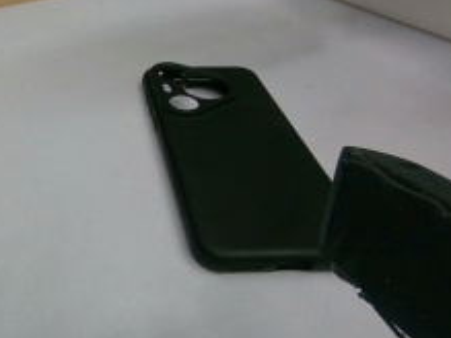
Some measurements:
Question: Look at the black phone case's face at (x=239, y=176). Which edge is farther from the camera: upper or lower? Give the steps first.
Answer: Normal (right, down, forward): (0.21, -0.75, -0.62)
Result: Upper.

